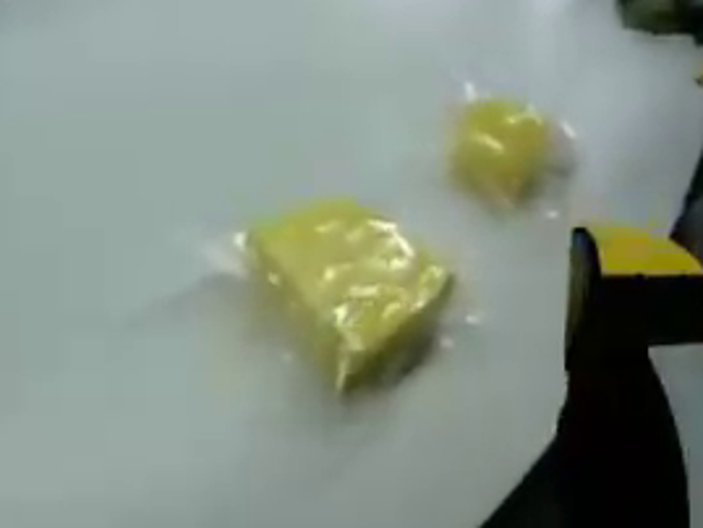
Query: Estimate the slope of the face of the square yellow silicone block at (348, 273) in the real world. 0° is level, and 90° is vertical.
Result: 2°
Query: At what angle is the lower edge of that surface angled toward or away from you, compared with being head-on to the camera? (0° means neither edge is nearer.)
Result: 41° toward me
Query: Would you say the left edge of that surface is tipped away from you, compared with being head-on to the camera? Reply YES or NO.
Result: NO
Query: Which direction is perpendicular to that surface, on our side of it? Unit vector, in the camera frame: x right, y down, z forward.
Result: [0.28, -0.65, -0.71]
